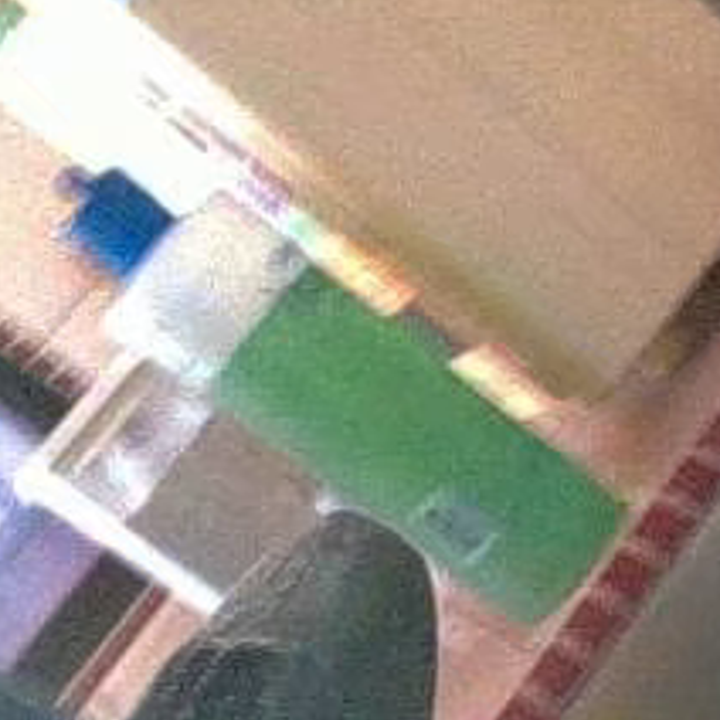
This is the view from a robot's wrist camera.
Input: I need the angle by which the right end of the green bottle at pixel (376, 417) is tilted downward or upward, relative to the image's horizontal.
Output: down by 38°
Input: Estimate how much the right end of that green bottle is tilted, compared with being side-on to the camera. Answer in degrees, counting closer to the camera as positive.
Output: -4
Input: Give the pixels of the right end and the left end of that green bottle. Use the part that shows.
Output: (582, 579) and (156, 244)
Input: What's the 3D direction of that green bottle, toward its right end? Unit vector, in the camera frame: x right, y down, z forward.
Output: x=0.78, y=0.63, z=0.03
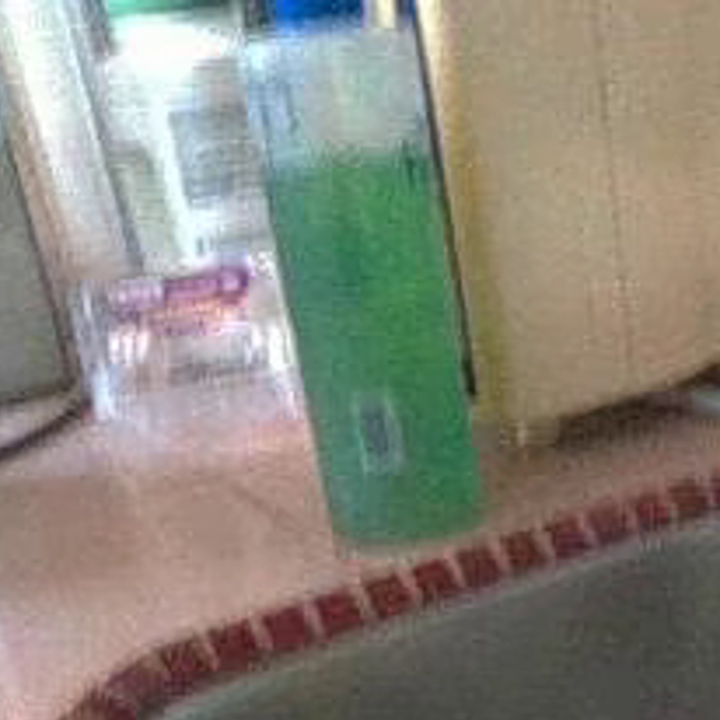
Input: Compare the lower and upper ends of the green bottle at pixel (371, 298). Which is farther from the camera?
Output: lower
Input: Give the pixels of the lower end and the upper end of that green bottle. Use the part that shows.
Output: (408, 539) and (328, 27)
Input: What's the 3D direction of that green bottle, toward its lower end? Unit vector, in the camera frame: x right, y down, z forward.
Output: x=0.14, y=0.97, z=0.19
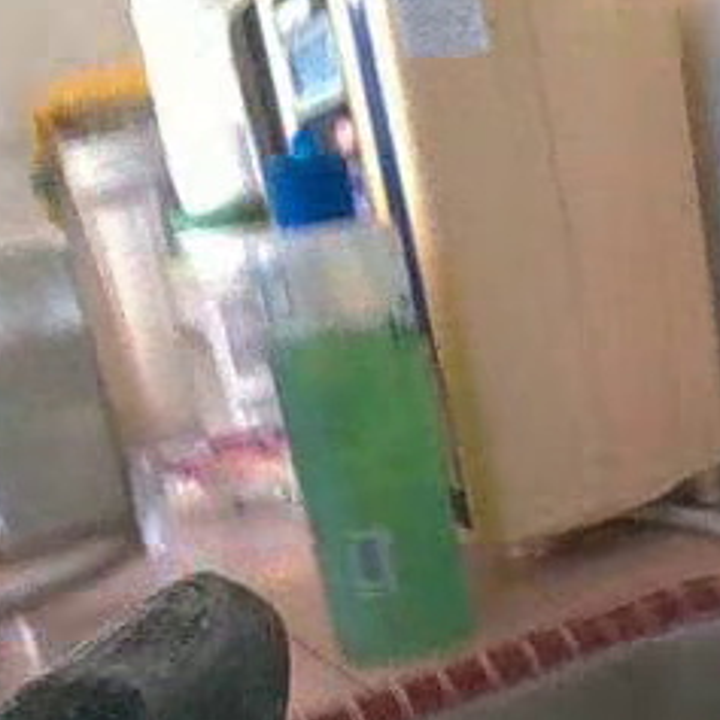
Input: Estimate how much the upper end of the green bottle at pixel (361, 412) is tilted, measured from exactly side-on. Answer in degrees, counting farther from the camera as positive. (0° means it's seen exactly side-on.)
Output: -6
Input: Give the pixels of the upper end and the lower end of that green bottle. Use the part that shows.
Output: (306, 151) and (412, 657)
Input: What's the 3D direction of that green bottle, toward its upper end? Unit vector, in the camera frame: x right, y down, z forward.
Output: x=-0.19, y=-0.98, z=-0.05
